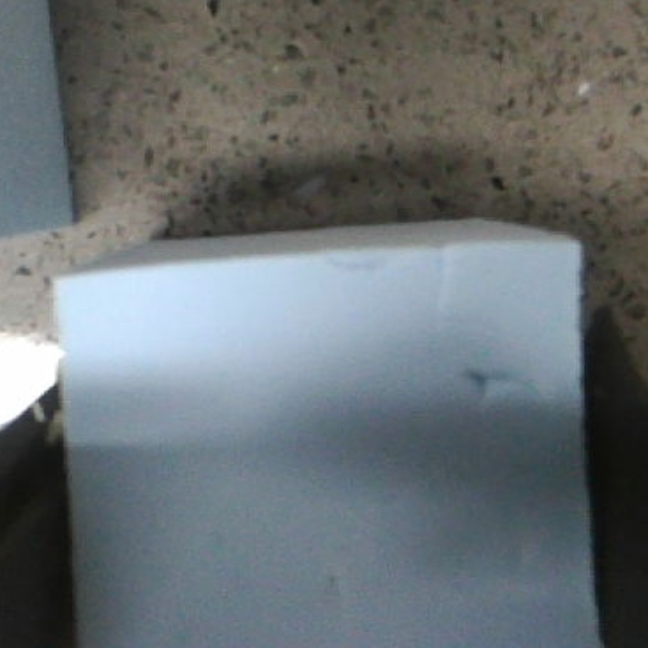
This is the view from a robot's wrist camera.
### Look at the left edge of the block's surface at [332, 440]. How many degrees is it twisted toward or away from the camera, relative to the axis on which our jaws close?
1 deg toward

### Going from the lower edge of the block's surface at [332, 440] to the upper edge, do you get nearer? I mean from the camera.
yes

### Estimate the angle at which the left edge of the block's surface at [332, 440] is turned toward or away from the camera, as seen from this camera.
2 deg toward

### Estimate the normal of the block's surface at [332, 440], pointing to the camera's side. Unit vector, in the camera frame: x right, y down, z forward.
x=0.02, y=0.15, z=-0.99

